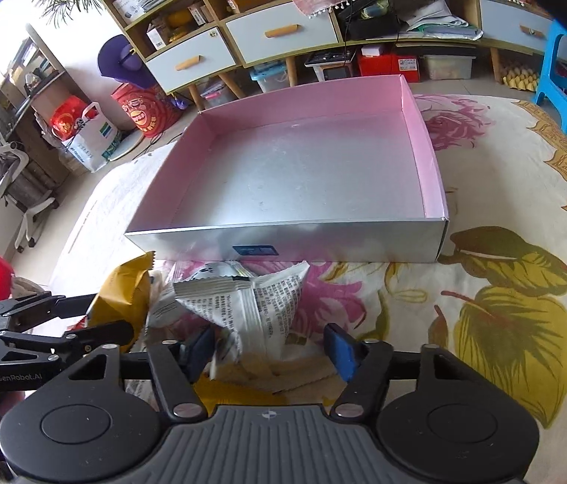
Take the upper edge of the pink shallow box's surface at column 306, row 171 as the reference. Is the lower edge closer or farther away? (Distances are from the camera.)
closer
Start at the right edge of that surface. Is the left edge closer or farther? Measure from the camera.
farther
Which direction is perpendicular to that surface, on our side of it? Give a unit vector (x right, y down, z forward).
(-0.31, -0.54, -0.78)
